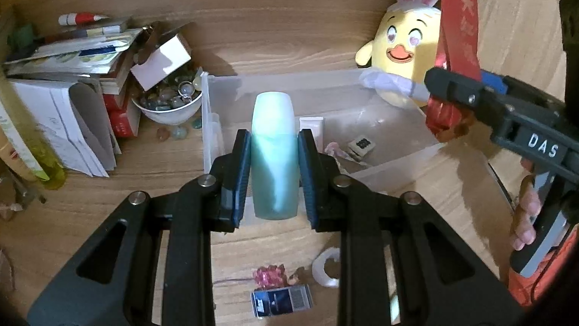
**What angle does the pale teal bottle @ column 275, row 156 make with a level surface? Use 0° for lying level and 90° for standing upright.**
26 deg

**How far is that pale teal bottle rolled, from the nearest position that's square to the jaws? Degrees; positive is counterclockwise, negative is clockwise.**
2

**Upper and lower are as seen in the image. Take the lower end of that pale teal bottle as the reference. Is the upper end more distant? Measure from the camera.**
Yep

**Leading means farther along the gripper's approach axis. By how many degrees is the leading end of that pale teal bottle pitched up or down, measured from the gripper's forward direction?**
46 deg up

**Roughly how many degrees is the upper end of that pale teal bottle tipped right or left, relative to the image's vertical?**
1 deg left

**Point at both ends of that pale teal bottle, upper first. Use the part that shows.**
column 273, row 91 and column 276, row 220

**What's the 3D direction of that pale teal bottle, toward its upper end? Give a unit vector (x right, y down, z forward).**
[-0.04, -0.99, 0.13]

